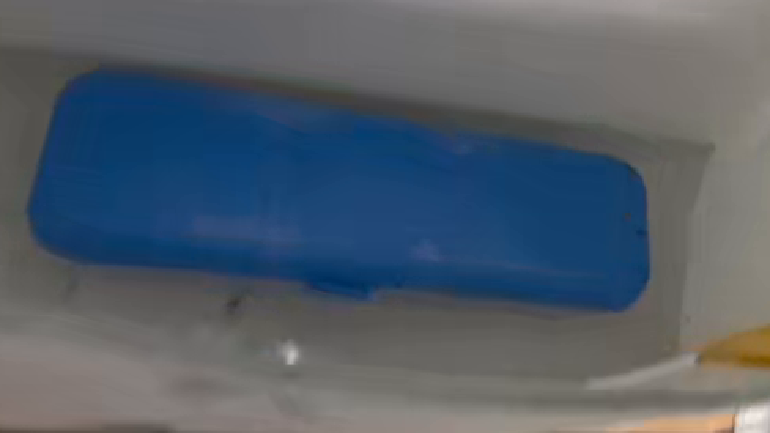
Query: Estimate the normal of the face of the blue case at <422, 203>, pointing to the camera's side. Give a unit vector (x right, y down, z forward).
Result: x=0.19, y=-0.33, z=-0.92
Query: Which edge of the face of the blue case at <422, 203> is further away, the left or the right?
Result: Right
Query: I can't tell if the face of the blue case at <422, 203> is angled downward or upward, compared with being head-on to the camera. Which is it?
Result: Up
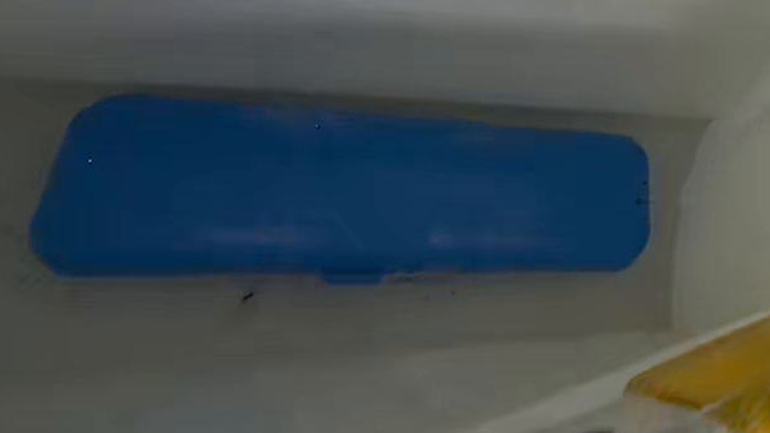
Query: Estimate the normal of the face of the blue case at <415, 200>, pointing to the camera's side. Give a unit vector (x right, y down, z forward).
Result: x=0.15, y=-0.26, z=-0.95
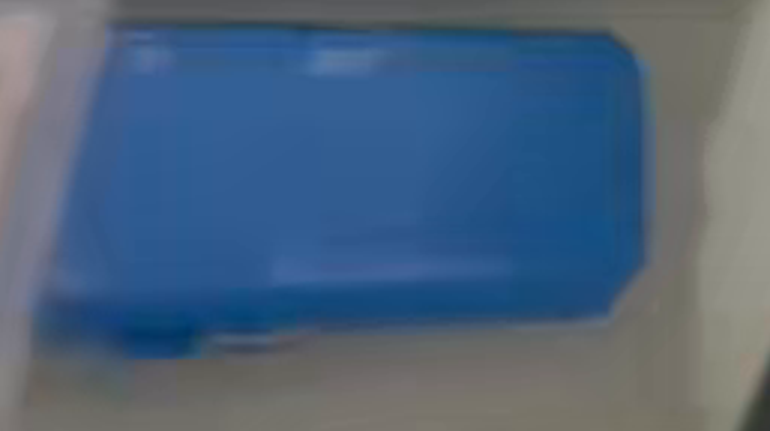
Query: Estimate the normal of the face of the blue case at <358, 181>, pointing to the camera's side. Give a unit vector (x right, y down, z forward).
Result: x=0.24, y=-0.21, z=-0.95
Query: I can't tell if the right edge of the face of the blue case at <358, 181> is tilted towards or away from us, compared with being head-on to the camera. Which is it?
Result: Away
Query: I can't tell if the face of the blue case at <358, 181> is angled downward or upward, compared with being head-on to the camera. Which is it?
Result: Up
